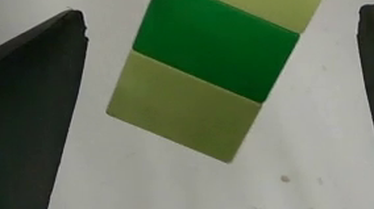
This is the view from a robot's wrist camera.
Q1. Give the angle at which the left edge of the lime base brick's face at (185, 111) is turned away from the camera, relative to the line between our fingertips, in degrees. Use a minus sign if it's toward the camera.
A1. 5

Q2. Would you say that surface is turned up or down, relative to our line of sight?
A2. Down.

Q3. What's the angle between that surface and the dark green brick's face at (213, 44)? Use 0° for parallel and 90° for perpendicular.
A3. 1°.

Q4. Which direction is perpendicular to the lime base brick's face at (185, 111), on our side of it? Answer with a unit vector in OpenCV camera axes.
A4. [-0.17, 0.58, -0.80]

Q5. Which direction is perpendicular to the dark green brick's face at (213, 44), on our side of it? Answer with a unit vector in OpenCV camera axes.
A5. [-0.19, 0.56, -0.81]

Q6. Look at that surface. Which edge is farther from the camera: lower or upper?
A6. Lower.

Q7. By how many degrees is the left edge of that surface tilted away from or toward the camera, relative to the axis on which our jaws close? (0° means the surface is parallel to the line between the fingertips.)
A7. 6° away.

